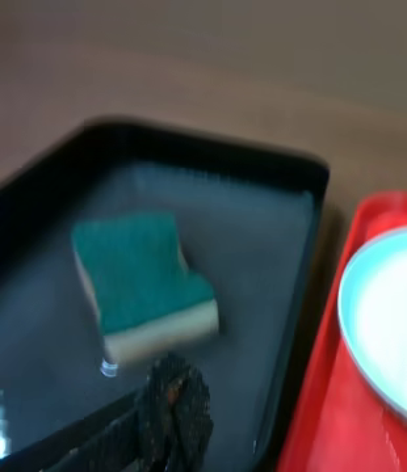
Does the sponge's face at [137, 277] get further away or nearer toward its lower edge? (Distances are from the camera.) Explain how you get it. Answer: Normal (right, down, forward): x=-0.09, y=-0.74, z=-0.67
Result: Nearer.
